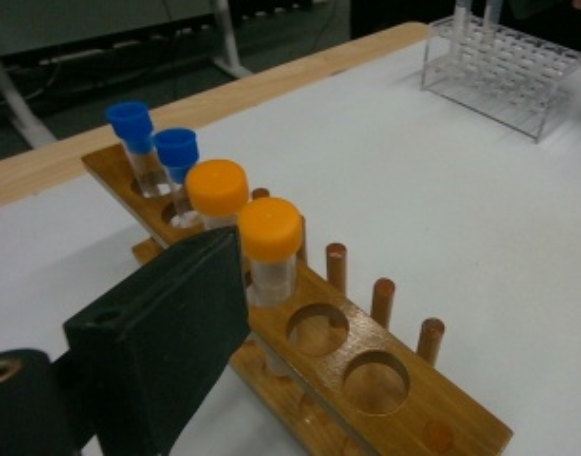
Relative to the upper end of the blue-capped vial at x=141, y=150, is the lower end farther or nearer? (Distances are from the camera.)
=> Farther.
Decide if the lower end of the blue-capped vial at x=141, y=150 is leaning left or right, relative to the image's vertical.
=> Right.
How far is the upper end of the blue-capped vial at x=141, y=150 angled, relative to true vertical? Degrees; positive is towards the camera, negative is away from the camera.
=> -3
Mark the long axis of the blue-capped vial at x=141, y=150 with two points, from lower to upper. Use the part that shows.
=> x=157, y=195 and x=123, y=102
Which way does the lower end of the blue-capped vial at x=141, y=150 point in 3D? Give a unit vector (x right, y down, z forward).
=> (0.09, 0.75, 0.66)
